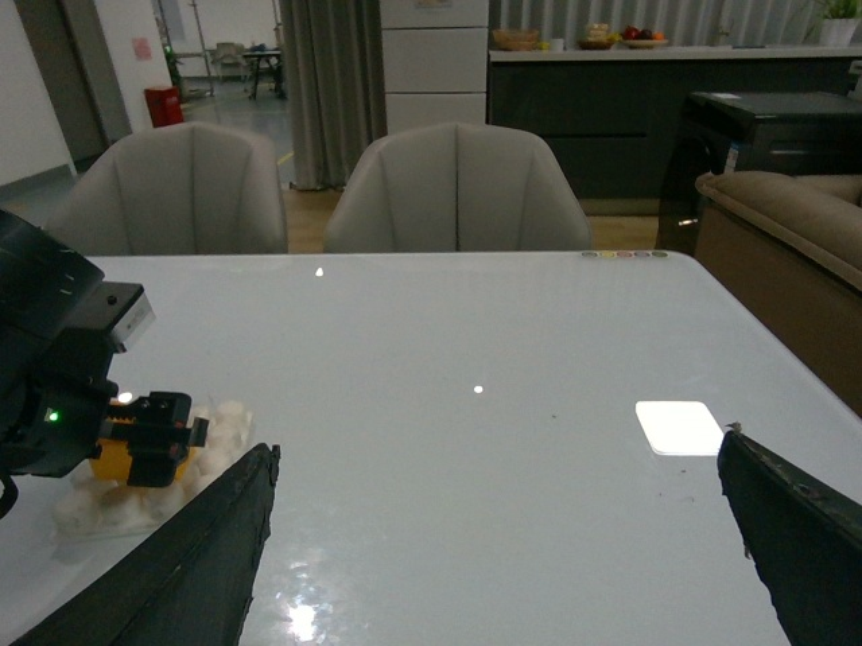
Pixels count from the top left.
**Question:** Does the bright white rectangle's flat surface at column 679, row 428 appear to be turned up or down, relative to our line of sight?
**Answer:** up

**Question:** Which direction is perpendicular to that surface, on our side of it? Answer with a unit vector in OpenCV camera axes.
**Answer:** [0.00, -0.88, -0.48]

